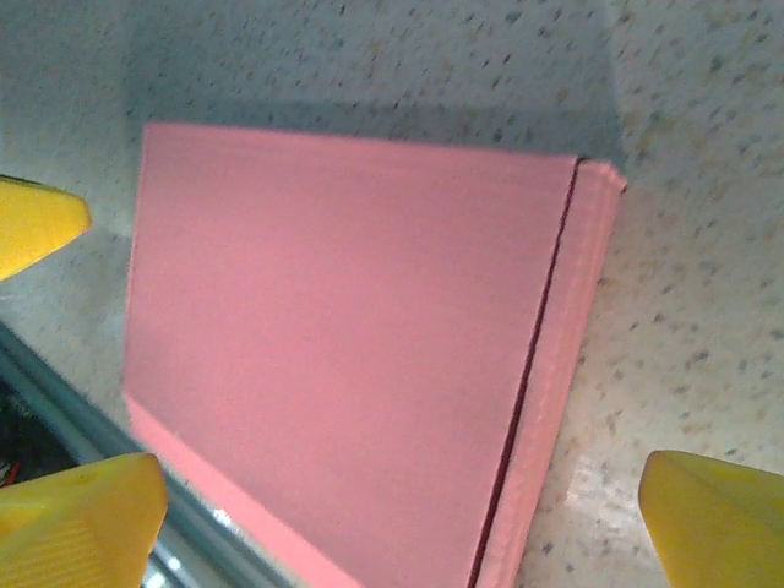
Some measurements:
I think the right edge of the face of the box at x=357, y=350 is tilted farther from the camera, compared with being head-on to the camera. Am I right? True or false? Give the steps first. Normal (right, down, forward): x=-0.59, y=0.01, z=-0.81
Result: false
